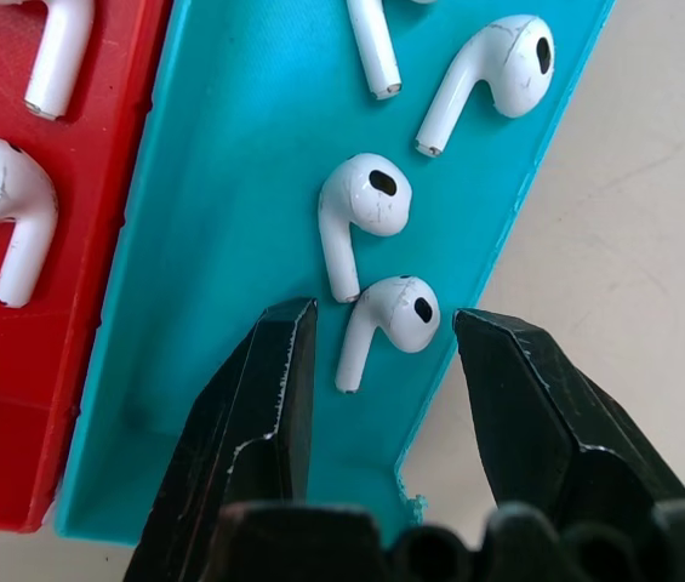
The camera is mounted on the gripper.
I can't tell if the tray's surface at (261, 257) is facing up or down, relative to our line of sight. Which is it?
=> down
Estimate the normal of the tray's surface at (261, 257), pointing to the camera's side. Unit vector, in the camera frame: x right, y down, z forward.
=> (0.20, 0.30, -0.93)
